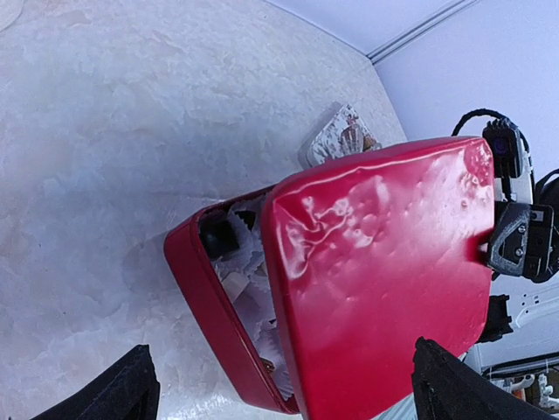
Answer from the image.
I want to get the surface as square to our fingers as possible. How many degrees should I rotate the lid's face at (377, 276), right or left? turn it left by 26 degrees
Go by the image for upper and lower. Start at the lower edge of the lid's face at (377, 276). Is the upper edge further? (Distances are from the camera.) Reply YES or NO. NO
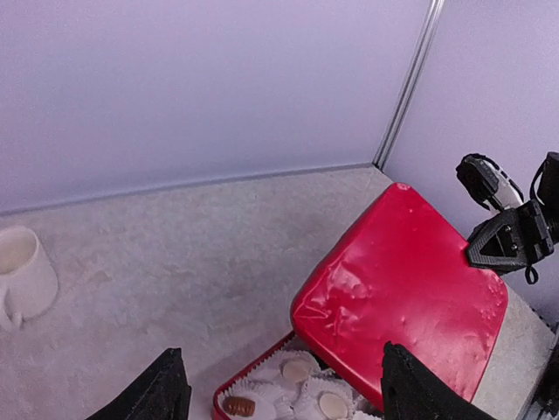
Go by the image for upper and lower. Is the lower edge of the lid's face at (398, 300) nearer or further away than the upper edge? nearer
